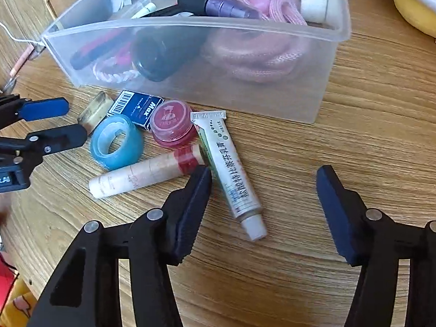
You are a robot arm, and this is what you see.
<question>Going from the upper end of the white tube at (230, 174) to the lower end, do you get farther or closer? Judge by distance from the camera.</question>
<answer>closer</answer>
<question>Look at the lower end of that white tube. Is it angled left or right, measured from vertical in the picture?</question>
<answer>right</answer>
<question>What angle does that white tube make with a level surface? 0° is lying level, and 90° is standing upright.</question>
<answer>4 degrees</answer>
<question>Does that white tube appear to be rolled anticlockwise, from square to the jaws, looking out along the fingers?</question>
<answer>yes</answer>
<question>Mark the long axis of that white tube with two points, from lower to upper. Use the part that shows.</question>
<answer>(259, 238) and (204, 107)</answer>
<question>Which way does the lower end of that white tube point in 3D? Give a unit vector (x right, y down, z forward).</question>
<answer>x=0.33, y=0.86, z=-0.39</answer>
